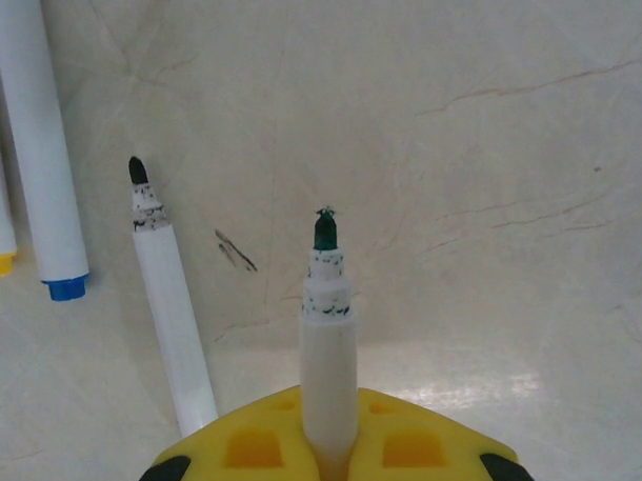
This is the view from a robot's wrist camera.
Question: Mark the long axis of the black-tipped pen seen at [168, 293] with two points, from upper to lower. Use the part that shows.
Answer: [135, 157] and [203, 429]

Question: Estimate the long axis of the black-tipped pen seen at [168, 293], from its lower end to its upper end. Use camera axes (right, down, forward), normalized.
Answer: (-0.16, -0.97, -0.18)

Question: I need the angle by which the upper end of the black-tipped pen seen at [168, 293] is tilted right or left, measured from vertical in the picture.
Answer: left by 14°

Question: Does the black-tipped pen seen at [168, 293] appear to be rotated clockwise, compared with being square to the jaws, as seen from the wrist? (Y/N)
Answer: N

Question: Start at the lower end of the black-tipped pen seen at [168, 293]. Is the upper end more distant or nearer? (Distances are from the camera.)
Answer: nearer

